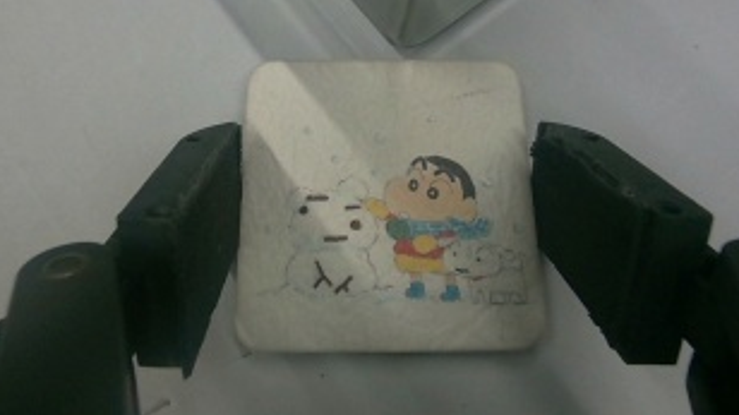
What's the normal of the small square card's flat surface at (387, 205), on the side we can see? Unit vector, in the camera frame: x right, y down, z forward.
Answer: x=0.03, y=-0.15, z=-0.99
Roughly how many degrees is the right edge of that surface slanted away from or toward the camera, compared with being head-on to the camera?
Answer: Away from the camera by 3 degrees
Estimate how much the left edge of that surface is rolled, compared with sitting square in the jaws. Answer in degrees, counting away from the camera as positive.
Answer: 2
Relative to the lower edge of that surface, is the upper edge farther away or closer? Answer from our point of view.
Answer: Farther away
